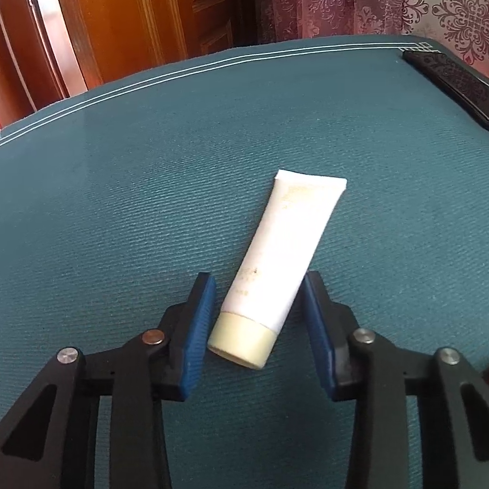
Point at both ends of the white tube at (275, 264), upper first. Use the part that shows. (316, 166) and (230, 360)
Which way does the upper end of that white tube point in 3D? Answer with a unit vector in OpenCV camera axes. (0.41, -0.77, 0.49)
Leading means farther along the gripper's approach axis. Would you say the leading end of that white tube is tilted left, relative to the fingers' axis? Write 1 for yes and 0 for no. 0
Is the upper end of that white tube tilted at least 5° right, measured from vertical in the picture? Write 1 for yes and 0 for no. 1
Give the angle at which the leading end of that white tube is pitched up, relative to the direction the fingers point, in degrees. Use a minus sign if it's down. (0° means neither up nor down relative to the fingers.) 34
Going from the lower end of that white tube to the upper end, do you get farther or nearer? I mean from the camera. Farther.
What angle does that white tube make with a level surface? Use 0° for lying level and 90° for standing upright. 3°.
